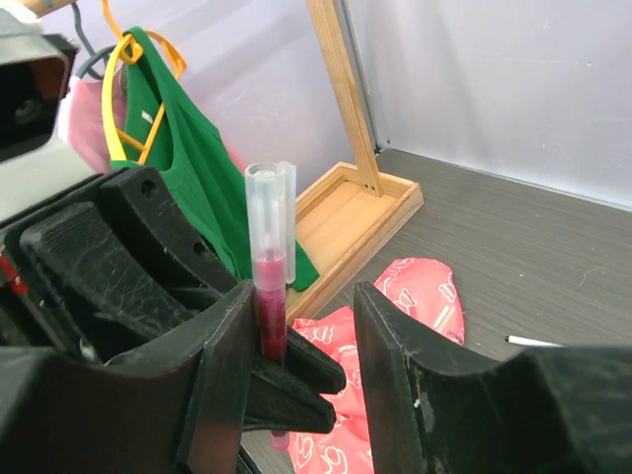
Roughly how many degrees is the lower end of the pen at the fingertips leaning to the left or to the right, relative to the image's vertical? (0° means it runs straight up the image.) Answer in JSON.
{"direction": "none", "degrees": 0}
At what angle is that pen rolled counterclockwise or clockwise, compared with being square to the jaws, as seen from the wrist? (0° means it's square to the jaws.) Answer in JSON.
{"direction": "CW", "degrees": 4}
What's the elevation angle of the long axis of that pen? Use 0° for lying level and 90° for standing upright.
67 degrees
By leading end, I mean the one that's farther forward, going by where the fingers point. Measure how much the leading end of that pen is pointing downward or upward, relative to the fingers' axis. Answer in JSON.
{"direction": "up", "degrees": 73}
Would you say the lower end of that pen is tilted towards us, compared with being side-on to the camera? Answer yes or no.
no
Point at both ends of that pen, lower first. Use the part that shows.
(271, 366) and (272, 162)
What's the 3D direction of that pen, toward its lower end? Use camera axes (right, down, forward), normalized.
x=-0.07, y=0.84, z=0.54
